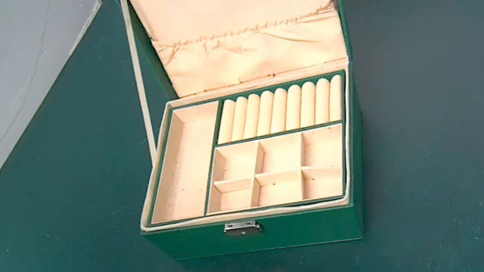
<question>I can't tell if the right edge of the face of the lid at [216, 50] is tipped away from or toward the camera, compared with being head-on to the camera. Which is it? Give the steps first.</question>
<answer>Normal (right, down, forward): [-0.15, 0.23, -0.96]
Result: Toward the camera</answer>
